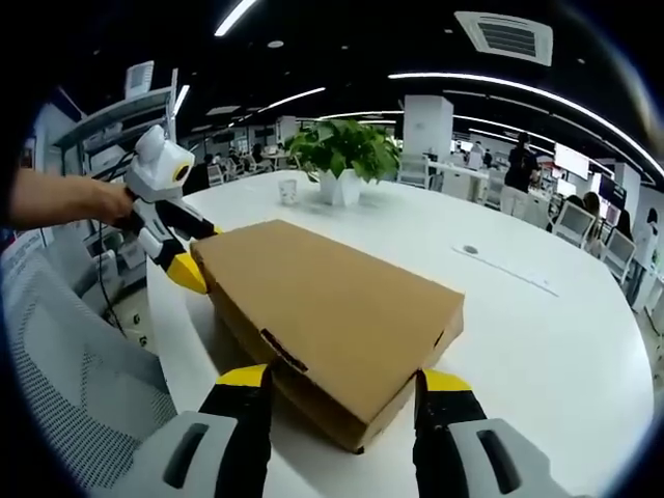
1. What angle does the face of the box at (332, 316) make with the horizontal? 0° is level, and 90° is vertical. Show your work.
Normal (right, down, forward): (0.01, -0.88, -0.48)
Up: (-0.02, -0.89, -0.46)
Result: 2 degrees.
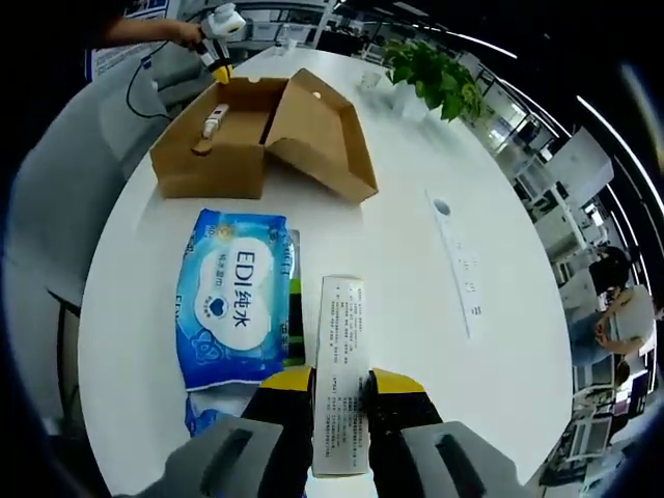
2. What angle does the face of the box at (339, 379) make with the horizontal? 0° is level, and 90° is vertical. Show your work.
Normal (right, down, forward): (0.08, -0.67, -0.74)
Up: (0.26, -0.49, -0.83)
Result: 15 degrees.
